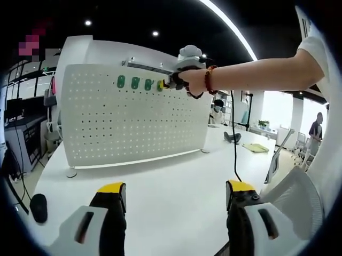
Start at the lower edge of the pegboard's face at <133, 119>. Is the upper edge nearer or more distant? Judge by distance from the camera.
Nearer
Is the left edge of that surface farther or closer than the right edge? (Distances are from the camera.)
Closer
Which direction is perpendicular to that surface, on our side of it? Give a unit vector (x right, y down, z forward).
(0.56, 0.24, -0.79)
